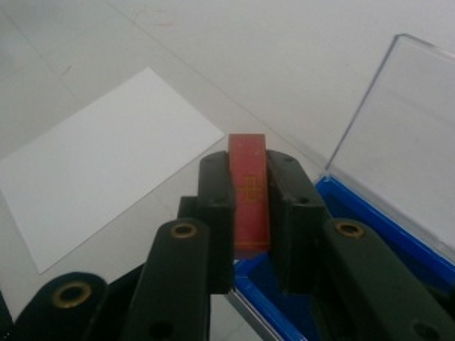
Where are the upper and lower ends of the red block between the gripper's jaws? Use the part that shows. (247, 133) and (254, 257)
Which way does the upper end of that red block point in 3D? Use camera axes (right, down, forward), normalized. (-0.01, -0.90, 0.44)
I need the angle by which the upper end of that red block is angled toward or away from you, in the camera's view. Away from me by 23°
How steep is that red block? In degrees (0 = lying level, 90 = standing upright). 5°
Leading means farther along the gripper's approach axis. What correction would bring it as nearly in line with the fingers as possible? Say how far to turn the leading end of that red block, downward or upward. Turn it downward by 45°
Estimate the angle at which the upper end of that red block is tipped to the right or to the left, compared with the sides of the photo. To the left by 3°
